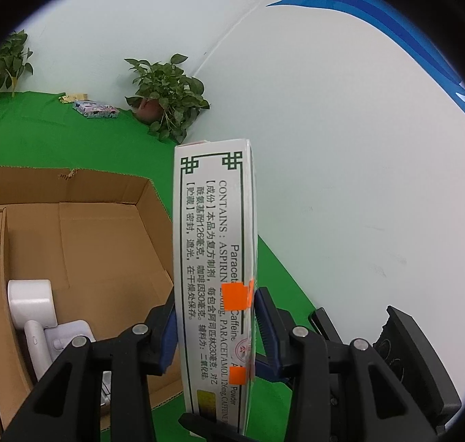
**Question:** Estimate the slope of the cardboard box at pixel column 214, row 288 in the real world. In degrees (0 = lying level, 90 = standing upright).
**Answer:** 40 degrees.

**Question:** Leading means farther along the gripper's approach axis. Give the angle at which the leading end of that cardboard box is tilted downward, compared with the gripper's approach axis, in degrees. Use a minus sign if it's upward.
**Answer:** -74

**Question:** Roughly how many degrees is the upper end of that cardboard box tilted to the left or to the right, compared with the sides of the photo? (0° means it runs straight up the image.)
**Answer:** To the left by 1 degree.

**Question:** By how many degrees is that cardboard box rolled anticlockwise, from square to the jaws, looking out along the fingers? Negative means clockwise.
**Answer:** 1

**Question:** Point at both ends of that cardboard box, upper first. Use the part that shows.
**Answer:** column 212, row 139 and column 219, row 434

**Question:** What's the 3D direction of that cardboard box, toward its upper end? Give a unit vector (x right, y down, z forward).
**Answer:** x=-0.02, y=-1.00, z=0.08

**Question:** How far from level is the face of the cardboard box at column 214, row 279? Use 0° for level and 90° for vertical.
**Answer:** 70 degrees.

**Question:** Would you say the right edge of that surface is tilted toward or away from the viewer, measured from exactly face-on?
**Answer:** Toward the viewer.

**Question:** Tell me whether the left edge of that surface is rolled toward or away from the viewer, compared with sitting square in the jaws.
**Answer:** Away from the viewer.

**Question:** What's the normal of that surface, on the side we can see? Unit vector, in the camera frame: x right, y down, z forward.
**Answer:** x=-0.18, y=-0.07, z=-0.98

